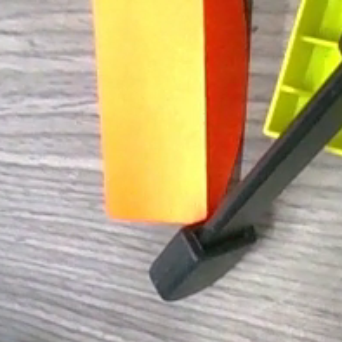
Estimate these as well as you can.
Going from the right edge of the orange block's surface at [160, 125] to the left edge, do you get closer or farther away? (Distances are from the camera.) Farther away
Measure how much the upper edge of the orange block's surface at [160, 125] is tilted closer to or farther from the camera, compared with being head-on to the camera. Closer by 4 degrees
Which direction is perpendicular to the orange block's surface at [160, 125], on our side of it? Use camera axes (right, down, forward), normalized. x=-0.56, y=0.10, z=-0.82
